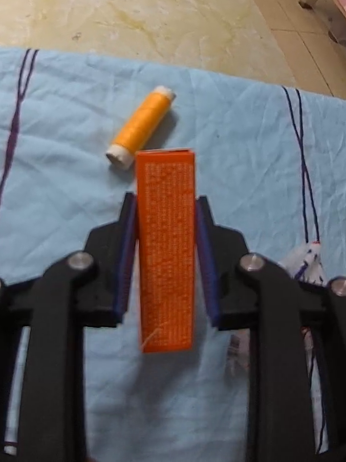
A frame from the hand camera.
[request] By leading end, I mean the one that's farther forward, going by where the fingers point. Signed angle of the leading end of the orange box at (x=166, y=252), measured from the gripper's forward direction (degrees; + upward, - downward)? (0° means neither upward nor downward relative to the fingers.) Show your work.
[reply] Ends: upper (x=166, y=150); lower (x=165, y=352)
Axis, lower to upper (right, down, forward): (0.01, -0.95, -0.31)
Fingers: (-0.03, -0.55, 0.83)
Result: 75
